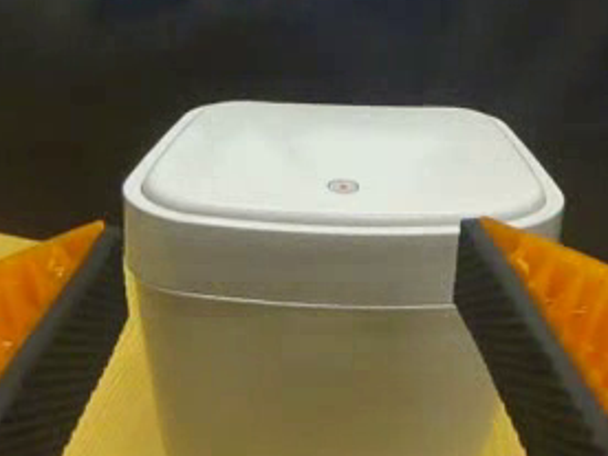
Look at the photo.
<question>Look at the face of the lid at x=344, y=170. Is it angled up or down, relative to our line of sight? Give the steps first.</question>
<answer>Normal (right, down, forward): x=0.02, y=-0.88, z=-0.47
Result: Up</answer>
